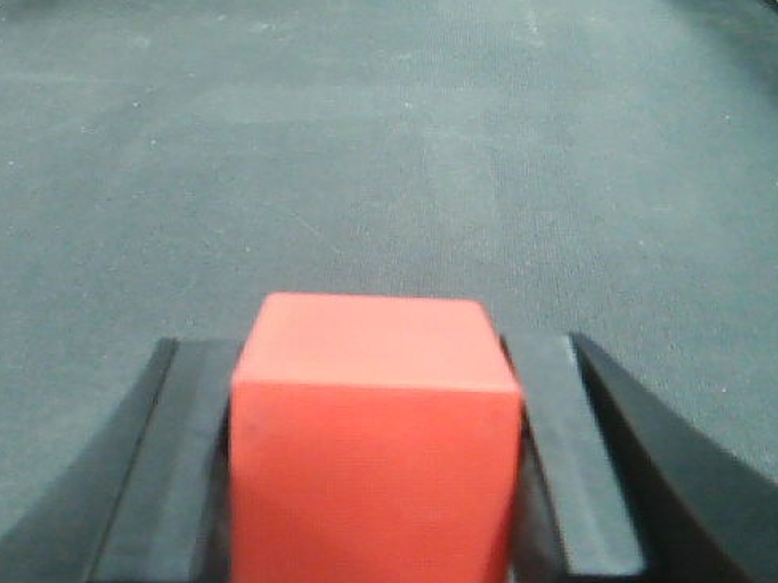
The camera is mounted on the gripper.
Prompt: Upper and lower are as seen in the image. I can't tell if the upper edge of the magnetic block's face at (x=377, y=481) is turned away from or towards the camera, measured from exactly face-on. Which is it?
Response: Towards the camera.

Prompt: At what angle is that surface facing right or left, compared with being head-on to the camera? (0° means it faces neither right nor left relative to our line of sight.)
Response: Right by 1 degree.

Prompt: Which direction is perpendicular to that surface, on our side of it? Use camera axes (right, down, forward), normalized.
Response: x=0.02, y=0.36, z=-0.93

